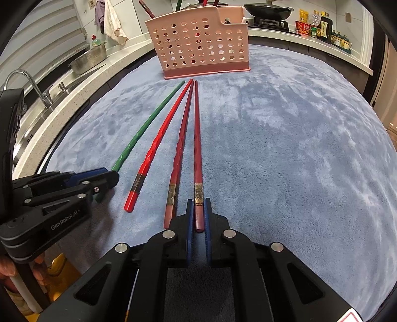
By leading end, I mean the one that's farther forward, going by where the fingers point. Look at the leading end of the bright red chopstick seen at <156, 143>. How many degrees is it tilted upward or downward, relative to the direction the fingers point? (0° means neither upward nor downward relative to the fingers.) 44° up
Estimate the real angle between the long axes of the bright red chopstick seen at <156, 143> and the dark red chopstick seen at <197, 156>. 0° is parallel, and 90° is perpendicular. 14°
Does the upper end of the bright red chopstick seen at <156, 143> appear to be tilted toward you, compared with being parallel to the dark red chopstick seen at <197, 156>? yep
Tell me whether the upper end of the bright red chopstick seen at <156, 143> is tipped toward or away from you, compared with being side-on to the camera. away
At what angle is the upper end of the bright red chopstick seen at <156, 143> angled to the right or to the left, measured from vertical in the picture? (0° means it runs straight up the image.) 26° right
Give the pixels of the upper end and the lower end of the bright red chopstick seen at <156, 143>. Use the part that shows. <191, 79> and <127, 212>
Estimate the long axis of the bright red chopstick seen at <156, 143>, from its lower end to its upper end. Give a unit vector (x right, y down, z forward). [0.22, -0.82, 0.54]
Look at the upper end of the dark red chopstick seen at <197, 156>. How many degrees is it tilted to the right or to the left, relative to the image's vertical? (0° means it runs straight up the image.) 1° left
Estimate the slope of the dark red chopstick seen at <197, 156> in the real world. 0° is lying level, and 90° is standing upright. 1°
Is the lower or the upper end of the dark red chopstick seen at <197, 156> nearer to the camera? lower
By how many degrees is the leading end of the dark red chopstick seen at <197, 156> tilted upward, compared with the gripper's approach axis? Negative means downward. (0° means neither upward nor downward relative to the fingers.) 40
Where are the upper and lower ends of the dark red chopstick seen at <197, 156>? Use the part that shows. <196, 80> and <199, 232>
